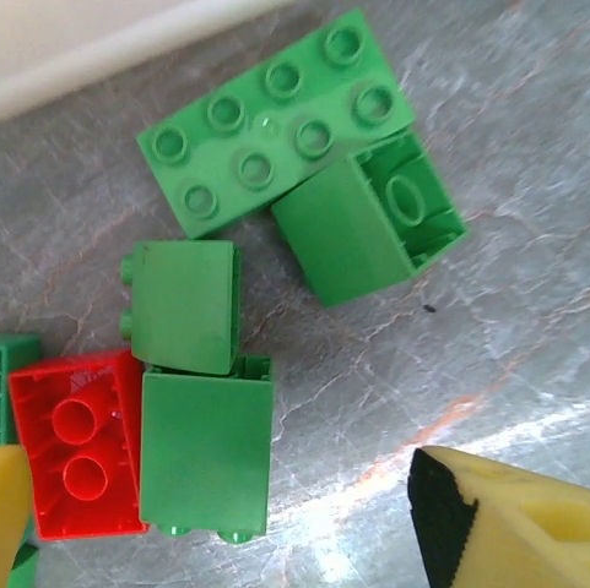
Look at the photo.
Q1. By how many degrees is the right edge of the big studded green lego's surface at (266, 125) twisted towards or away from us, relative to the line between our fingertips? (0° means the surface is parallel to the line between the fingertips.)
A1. towards by 8 degrees

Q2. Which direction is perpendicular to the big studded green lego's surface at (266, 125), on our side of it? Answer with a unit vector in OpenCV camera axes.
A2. [0.02, 0.05, -1.00]

